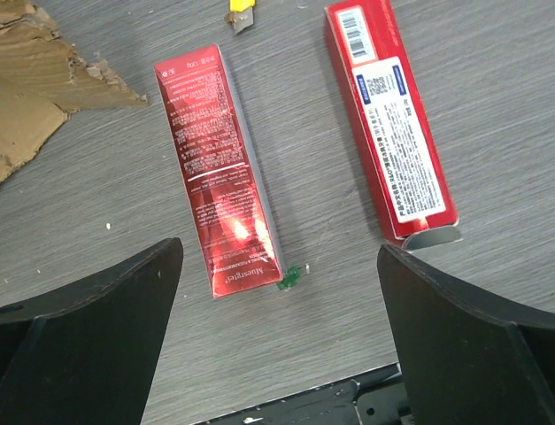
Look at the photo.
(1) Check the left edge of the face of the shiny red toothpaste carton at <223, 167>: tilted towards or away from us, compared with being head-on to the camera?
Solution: away
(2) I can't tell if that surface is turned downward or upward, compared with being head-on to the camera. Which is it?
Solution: up
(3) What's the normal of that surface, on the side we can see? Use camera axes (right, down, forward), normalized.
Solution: x=-0.10, y=-0.07, z=-0.99
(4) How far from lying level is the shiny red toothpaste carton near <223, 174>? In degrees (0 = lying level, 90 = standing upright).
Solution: 0°
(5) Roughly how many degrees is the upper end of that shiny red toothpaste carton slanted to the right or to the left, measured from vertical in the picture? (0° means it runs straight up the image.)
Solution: 15° left
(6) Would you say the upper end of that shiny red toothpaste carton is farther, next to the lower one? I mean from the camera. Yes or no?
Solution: yes
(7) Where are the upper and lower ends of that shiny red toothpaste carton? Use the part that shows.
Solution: <190, 50> and <254, 288>
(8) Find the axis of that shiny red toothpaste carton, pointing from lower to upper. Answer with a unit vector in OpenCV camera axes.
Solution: x=-0.27, y=-0.96, z=0.10
